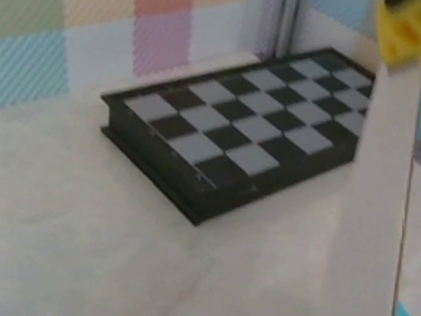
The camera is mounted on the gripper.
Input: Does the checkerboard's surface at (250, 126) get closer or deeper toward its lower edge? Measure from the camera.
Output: Closer
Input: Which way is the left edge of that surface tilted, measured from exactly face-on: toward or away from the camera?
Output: Toward
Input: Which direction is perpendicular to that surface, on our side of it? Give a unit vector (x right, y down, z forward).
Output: x=0.13, y=-0.80, z=-0.58
